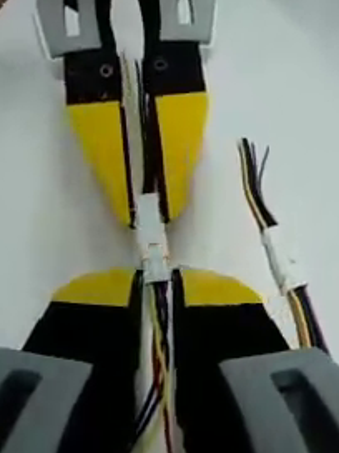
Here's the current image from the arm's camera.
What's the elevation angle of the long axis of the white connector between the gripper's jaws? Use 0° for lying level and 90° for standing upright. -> 32 deg.
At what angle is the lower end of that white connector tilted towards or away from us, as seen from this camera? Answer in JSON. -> {"direction": "none", "degrees": 0}
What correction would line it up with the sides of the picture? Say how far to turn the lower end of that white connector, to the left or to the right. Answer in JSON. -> {"turn": "left", "degrees": 9}
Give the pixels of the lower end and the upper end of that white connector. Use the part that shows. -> x=158, y=282 and x=144, y=195
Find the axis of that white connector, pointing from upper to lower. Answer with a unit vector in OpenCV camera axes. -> x=0.16, y=0.99, z=-0.02
